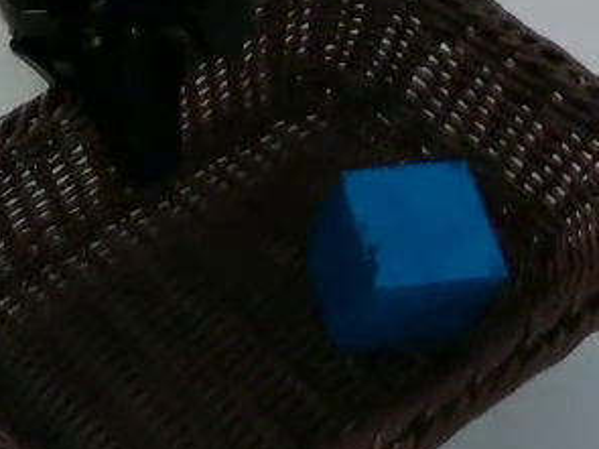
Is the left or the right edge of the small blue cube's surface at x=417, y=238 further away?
right

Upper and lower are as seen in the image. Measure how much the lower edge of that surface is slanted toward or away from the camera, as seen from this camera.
toward by 34°

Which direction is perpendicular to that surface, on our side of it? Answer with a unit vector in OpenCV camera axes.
(0.27, -0.54, -0.79)

